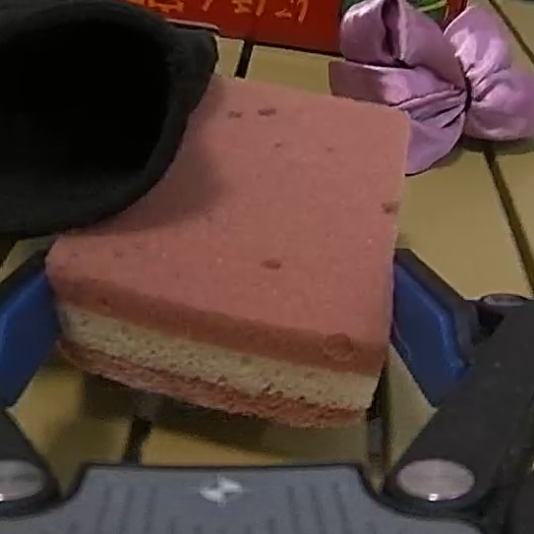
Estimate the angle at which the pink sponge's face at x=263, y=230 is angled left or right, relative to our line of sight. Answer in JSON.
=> {"direction": "right", "degrees": 10}
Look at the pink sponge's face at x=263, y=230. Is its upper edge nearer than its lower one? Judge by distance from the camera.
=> no
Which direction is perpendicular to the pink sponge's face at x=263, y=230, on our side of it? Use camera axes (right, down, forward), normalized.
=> [0.12, -0.73, -0.67]
